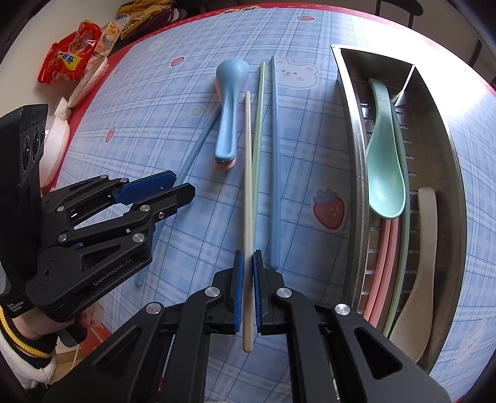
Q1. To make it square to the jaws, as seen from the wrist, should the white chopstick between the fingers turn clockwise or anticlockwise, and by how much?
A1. 0°

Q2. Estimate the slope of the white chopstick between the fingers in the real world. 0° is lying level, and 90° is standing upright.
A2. 9°

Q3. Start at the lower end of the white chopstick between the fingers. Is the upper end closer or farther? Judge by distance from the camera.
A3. farther

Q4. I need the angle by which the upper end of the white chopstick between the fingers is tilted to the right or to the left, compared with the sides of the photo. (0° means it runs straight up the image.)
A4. 0°

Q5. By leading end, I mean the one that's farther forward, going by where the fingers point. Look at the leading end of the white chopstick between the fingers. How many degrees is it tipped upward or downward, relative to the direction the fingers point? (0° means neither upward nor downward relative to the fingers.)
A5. 55° up

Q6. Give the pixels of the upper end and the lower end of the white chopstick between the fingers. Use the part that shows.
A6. 247,91 and 248,352

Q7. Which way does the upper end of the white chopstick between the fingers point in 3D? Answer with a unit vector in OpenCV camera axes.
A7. x=0.00, y=-0.93, z=0.37

